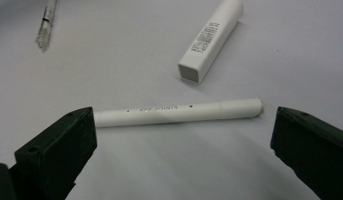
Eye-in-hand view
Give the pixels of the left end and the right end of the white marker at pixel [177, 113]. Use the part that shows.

[94, 120] and [263, 107]

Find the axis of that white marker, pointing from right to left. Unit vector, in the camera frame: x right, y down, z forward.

x=-0.98, y=0.09, z=0.16

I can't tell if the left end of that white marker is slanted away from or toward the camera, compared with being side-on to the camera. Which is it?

Away.

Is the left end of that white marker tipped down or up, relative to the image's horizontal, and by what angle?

Down by 4 deg.

